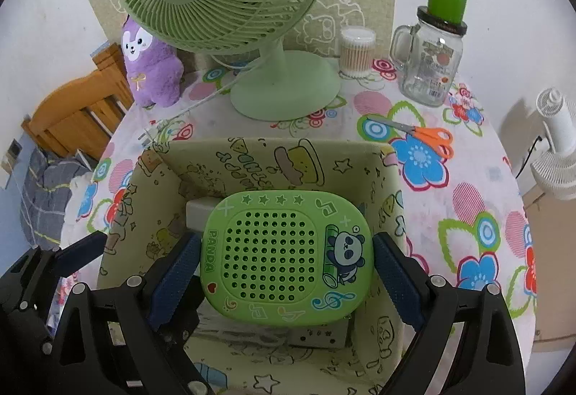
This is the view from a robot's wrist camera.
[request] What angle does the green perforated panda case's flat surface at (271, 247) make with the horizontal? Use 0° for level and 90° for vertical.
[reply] 6 deg.
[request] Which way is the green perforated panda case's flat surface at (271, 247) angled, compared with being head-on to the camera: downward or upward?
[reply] Up.
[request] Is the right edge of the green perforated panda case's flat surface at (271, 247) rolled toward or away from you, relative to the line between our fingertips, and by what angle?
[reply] Toward by 3 deg.
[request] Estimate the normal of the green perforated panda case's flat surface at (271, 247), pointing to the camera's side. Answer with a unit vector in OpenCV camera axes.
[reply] x=-0.04, y=-0.38, z=-0.93
